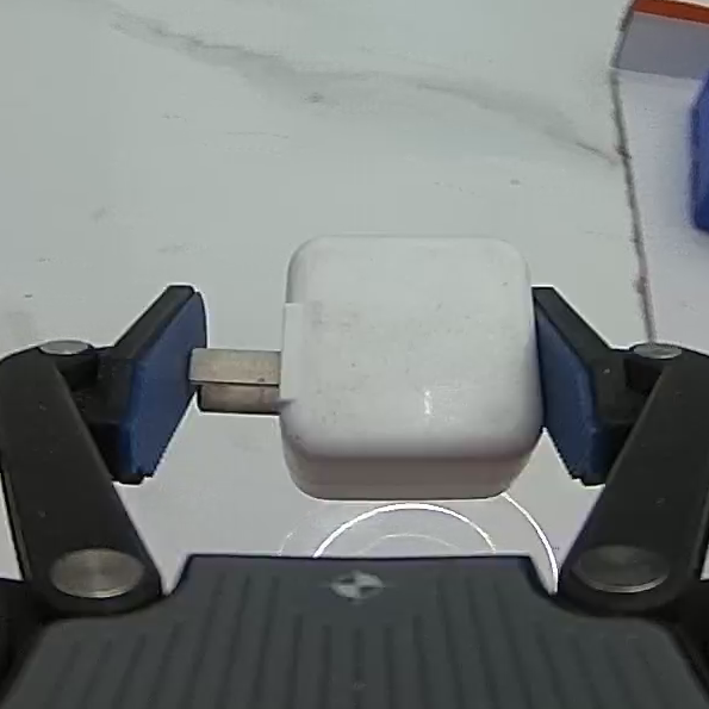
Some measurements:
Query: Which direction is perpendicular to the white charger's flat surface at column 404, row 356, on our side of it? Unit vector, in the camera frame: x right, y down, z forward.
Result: x=-0.02, y=-0.43, z=-0.90
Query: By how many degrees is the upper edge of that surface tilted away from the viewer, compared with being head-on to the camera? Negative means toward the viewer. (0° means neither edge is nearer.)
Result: 25
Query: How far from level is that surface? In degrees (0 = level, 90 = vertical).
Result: 7 degrees
